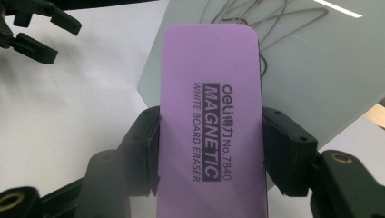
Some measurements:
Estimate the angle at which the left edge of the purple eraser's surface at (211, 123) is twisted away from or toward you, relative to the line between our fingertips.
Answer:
away by 2°
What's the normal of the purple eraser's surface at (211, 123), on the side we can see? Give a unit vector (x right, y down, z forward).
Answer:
(-0.02, -0.13, -0.99)
